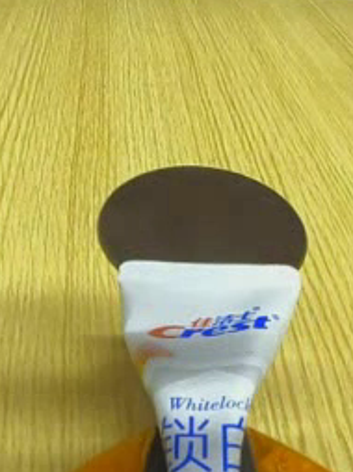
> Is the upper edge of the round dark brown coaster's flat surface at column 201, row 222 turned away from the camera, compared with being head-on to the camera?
yes
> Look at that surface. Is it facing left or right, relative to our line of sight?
right
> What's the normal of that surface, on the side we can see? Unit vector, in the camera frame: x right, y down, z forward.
[0.10, -0.72, -0.69]
